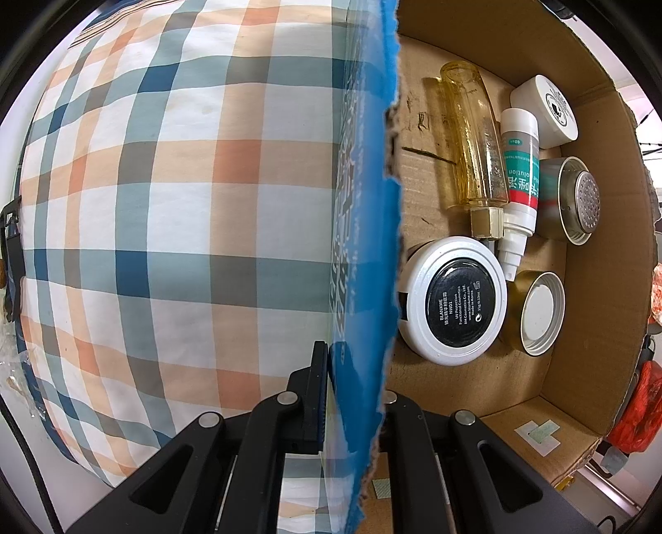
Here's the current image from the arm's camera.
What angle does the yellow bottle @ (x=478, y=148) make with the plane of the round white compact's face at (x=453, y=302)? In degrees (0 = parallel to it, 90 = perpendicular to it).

5°.

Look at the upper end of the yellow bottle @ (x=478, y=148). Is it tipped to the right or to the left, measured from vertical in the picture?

Left.

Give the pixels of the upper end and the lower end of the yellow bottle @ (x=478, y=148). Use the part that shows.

(x=455, y=61) and (x=487, y=239)

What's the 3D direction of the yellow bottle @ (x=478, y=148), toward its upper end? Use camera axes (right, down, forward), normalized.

(-0.03, -1.00, -0.06)

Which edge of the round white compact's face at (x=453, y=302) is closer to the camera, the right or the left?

Left.

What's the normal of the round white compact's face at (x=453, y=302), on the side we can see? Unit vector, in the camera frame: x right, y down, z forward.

(0.11, -0.03, -0.99)

